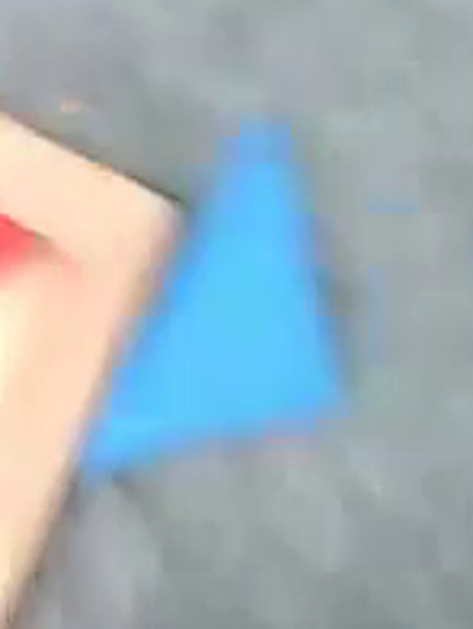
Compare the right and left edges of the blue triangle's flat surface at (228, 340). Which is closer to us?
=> Left.
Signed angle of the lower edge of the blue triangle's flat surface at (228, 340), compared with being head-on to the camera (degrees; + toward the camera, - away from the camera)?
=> 5
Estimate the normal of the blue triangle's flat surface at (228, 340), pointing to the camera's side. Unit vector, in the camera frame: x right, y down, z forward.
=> x=0.29, y=-0.09, z=-0.95
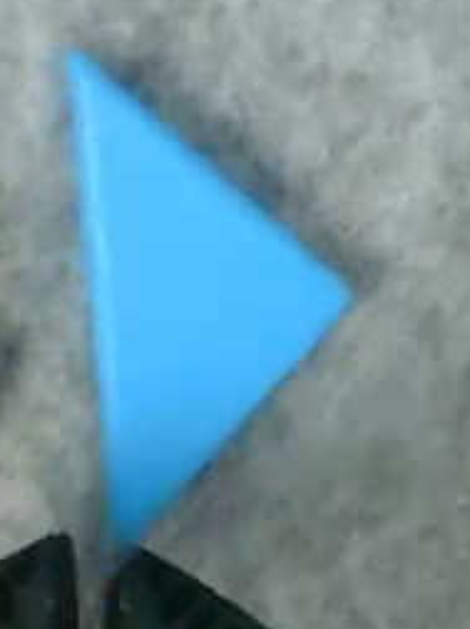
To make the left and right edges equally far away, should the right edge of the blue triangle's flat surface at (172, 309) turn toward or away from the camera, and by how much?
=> Turn it 7° toward the camera.
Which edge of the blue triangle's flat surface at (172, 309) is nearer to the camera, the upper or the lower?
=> Upper.
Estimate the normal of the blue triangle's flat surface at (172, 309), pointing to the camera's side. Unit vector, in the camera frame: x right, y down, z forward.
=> x=0.16, y=0.27, z=-0.95
